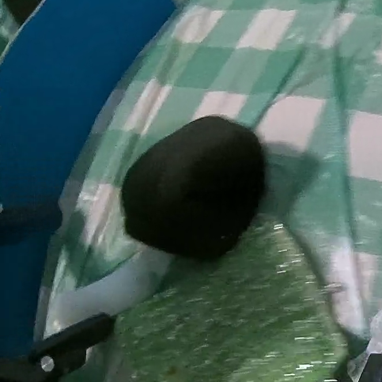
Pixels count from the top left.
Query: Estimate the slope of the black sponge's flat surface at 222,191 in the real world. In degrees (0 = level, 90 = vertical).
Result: 62°
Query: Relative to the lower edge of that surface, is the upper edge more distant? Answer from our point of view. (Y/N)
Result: N
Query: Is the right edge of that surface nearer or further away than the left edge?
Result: further away
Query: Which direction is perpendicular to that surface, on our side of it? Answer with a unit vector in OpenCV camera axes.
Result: [0.25, 0.15, -0.96]
